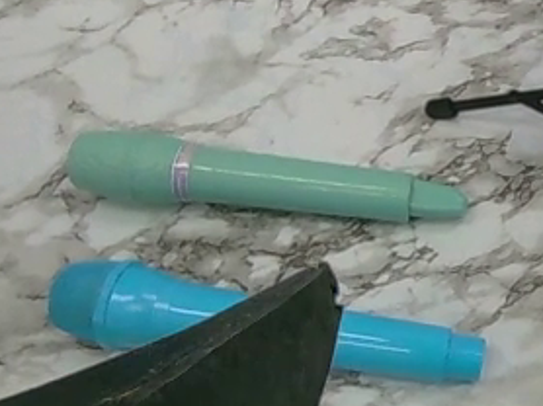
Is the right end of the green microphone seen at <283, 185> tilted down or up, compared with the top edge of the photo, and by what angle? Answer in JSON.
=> {"direction": "down", "degrees": 6}
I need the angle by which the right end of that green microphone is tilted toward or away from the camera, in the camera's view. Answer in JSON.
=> {"direction": "toward", "degrees": 14}
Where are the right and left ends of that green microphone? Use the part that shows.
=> <466, 204> and <67, 161>
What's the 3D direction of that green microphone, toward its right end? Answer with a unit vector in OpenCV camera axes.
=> (0.97, 0.11, -0.24)
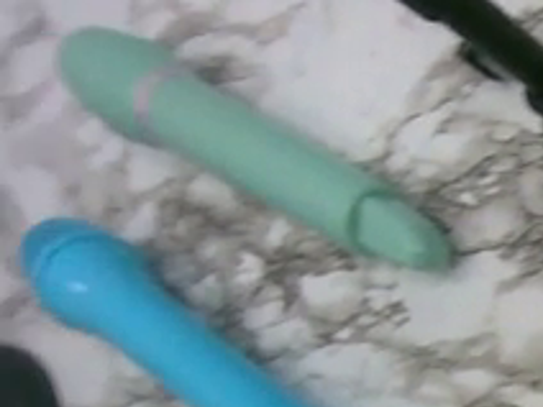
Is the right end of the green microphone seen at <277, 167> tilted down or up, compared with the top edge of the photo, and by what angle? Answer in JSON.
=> {"direction": "down", "degrees": 29}
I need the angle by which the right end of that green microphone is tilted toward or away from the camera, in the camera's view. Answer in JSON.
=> {"direction": "toward", "degrees": 53}
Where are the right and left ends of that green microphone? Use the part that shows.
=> <450, 262> and <60, 47>
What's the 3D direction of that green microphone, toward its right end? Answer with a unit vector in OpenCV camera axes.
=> (0.56, 0.30, -0.77)
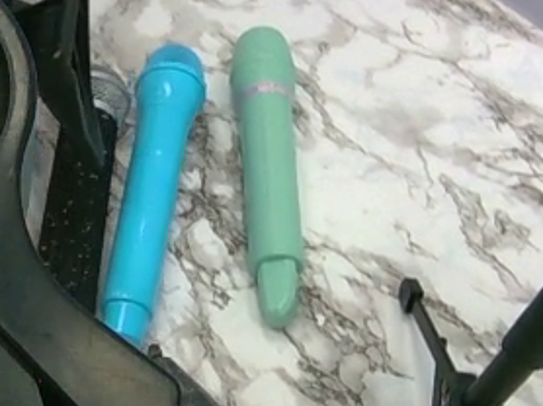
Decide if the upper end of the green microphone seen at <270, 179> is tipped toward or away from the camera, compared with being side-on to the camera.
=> away
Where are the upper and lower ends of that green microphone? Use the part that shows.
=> <257, 27> and <281, 327>
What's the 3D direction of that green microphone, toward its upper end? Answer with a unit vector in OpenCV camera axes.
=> (-0.07, -0.79, 0.61)
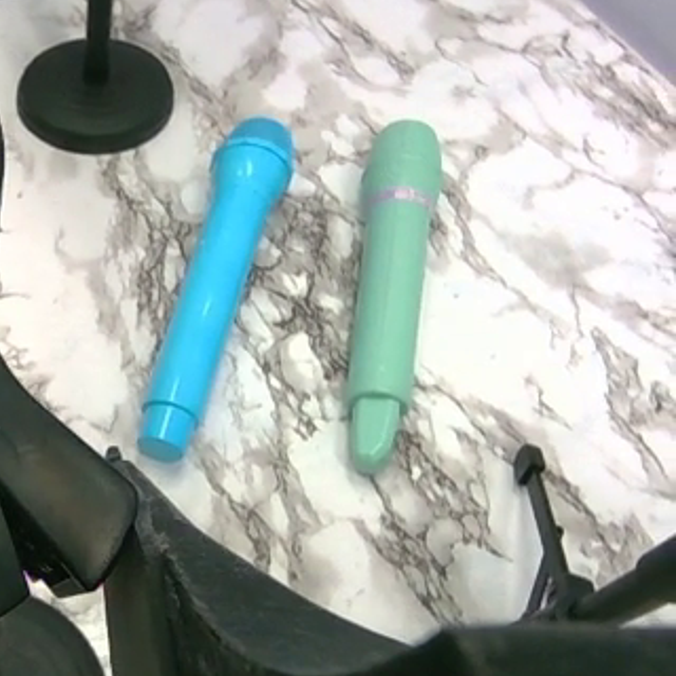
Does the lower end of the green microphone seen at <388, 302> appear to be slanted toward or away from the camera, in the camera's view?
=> toward
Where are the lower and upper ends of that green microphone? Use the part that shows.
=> <366, 474> and <411, 121>
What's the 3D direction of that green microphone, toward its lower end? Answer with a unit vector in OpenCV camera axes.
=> (-0.12, 0.82, -0.56)
